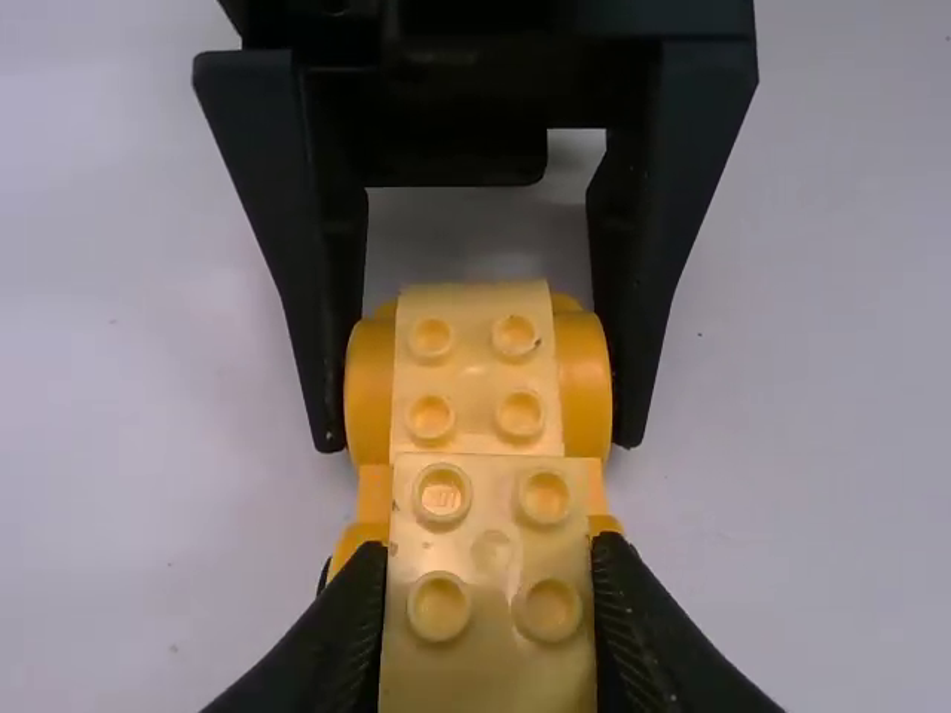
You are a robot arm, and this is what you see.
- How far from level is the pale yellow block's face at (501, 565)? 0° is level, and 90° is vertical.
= 1 degree
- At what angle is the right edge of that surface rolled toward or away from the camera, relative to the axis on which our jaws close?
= 0 degrees
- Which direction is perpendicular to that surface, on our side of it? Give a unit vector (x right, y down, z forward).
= [-0.03, -0.43, -0.90]
